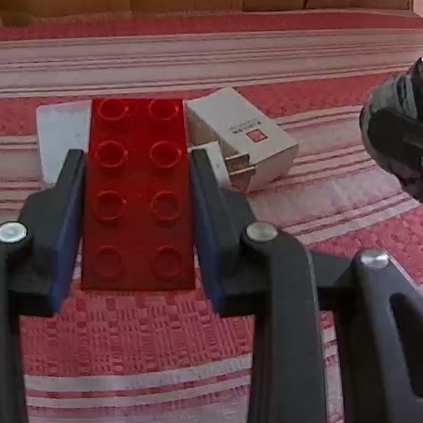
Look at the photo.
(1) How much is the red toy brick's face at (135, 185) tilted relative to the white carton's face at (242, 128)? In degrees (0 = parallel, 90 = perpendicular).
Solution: 25°
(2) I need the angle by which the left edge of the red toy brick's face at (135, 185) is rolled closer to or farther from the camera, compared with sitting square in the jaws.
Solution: Farther by 1°
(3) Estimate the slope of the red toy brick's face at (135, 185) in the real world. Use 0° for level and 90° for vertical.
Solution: 25°
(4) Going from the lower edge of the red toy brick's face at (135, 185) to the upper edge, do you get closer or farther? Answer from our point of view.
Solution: Farther
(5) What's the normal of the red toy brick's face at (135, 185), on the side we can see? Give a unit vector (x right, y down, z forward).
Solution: (0.17, -0.26, -0.95)
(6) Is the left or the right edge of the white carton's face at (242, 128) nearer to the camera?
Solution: Left
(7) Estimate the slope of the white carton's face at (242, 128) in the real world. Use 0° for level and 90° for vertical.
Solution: 2°
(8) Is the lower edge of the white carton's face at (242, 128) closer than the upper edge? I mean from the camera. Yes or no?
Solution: Yes
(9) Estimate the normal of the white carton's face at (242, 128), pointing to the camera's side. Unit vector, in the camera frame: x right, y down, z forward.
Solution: (0.10, -0.64, -0.76)
